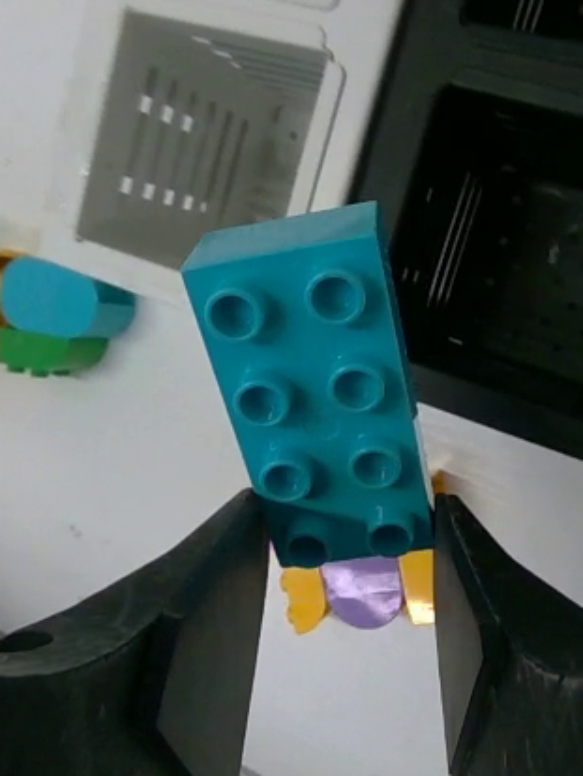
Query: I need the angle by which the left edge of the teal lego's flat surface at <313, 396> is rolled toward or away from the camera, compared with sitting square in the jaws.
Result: 0 degrees
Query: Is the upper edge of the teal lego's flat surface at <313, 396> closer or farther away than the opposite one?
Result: closer
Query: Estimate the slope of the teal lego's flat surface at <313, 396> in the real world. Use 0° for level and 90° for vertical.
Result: 28 degrees
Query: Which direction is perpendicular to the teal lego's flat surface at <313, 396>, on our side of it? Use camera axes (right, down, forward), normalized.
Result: x=-0.12, y=0.45, z=-0.89
